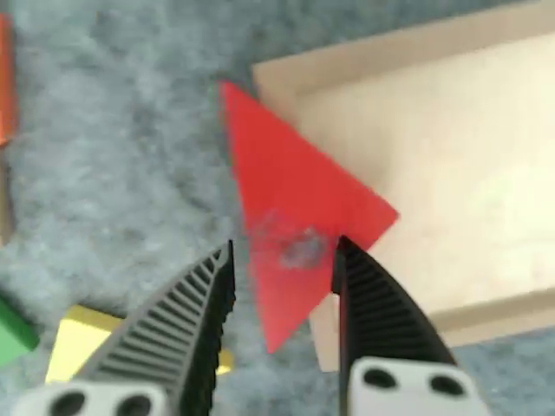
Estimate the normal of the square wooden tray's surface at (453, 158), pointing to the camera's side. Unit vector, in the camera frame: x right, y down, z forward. x=0.05, y=0.40, z=-0.92
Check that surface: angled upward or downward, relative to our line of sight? downward
